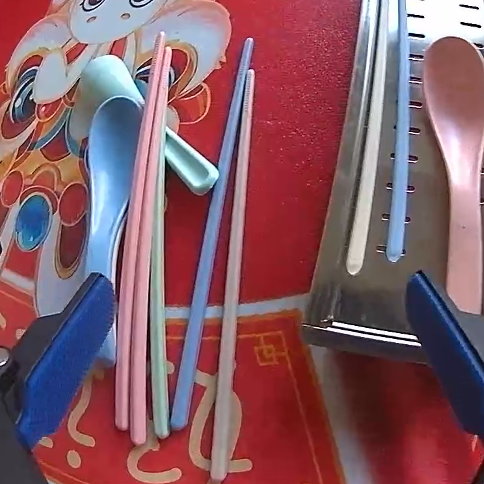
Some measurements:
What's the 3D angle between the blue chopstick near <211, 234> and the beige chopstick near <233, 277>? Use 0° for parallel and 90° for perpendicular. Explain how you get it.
Ends: upper <250, 37>; lower <178, 430>
Axis, lower to upper (right, down, forward): [0.16, -0.98, 0.13]
Other ends: upper <251, 69>; lower <218, 481>
Other axis, lower to upper: [0.08, -0.98, 0.16]
Result: 5°
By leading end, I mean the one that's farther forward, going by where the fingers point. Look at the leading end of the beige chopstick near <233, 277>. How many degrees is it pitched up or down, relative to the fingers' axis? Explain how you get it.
Ends: upper <251, 69>; lower <218, 481>
Axis, lower to upper (right, down, forward): [0.08, -0.98, 0.16]
Fingers: [0.03, -0.44, 0.90]
Result: up by 55°
